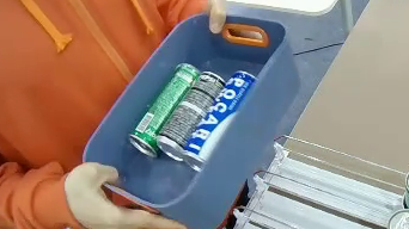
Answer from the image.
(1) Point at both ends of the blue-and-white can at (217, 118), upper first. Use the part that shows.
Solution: (248, 72) and (188, 165)
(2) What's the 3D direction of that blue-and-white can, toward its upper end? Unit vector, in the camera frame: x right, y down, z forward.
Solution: (0.51, -0.76, 0.40)
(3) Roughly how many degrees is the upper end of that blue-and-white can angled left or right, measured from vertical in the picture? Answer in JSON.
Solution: {"direction": "right", "degrees": 33}
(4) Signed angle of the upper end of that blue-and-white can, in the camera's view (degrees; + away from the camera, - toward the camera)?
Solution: 24
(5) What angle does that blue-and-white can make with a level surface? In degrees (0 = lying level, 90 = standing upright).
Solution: 0 deg
